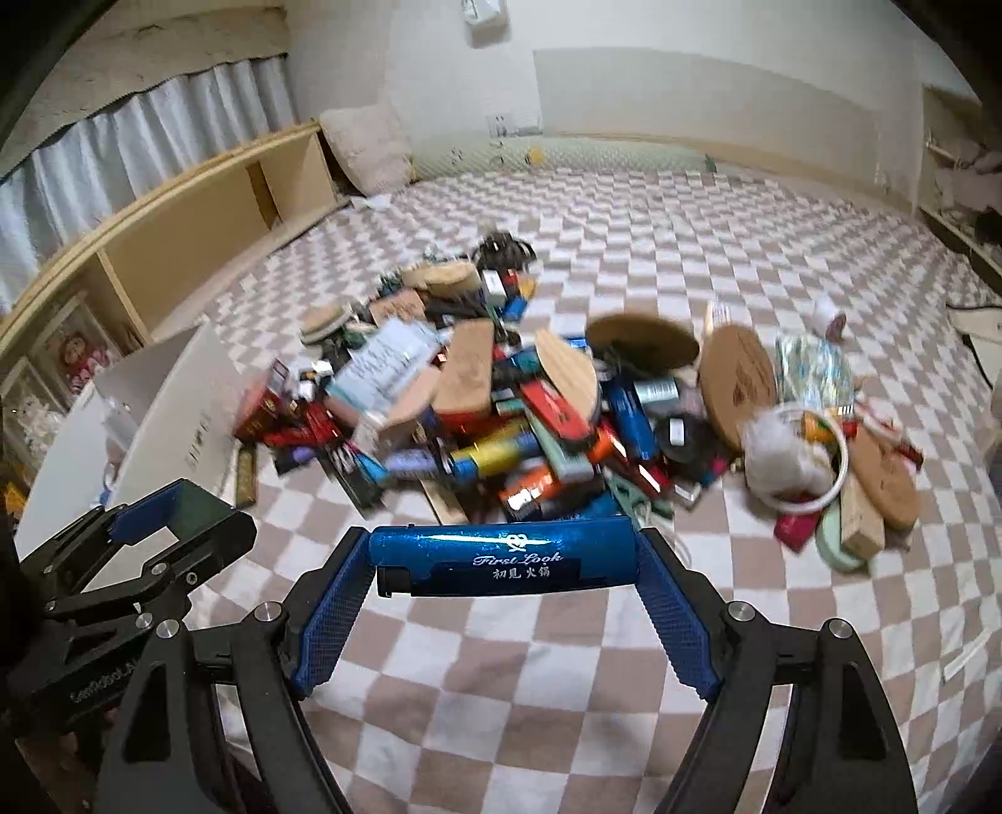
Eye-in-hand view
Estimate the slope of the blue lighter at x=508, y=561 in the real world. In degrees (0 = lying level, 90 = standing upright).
8 degrees
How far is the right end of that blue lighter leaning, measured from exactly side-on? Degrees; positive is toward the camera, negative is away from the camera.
-2
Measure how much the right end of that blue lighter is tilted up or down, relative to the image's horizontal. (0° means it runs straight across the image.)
4 degrees up
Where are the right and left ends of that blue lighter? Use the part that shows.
x=648, y=545 and x=367, y=566
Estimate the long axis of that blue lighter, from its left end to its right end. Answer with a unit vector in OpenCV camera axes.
(1.00, -0.06, 0.04)
